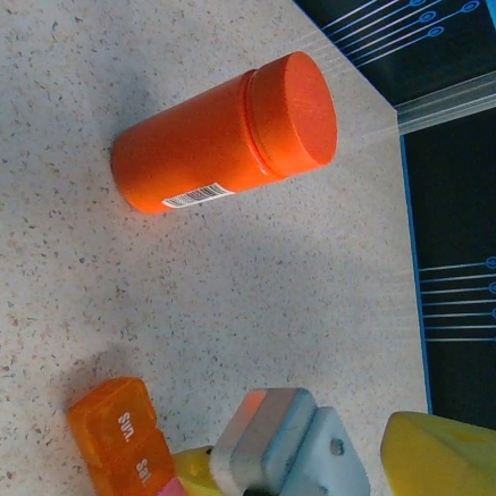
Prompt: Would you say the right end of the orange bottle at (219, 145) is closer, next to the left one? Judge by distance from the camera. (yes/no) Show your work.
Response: Ends: right (332, 102); left (116, 184)
Axis, left to right (right, down, forward): [0.85, -0.15, -0.50]
Result: yes

